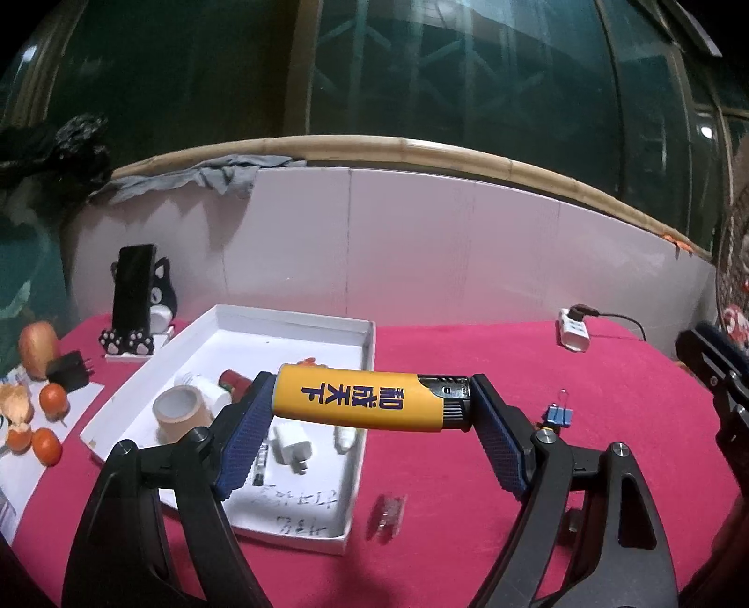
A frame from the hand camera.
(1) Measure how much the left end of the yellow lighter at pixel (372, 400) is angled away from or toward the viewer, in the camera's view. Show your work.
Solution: Ends: left (273, 387); right (471, 406)
Axis, right to left (right, down, forward): [-1.00, -0.08, 0.05]
Result: away from the viewer by 2 degrees
